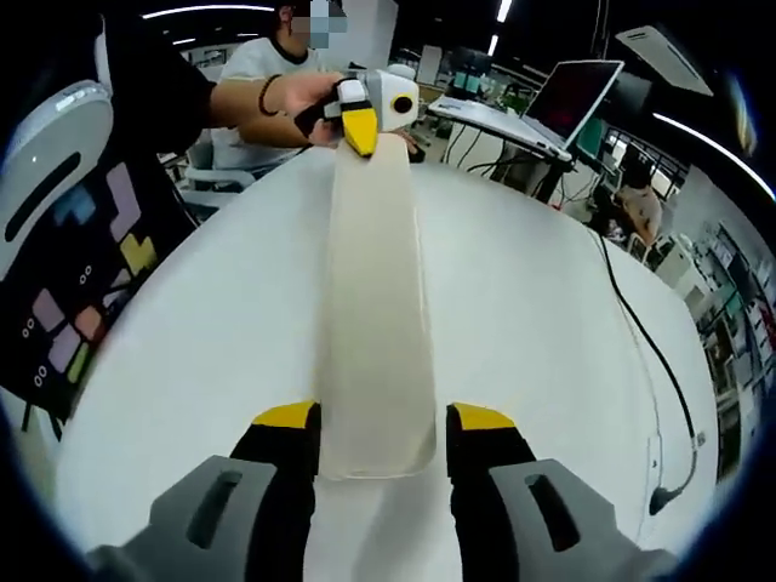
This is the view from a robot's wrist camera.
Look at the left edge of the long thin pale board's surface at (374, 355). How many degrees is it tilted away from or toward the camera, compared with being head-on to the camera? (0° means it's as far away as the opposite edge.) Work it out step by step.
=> Normal (right, down, forward): x=0.11, y=-0.44, z=-0.89
Result: toward by 3 degrees
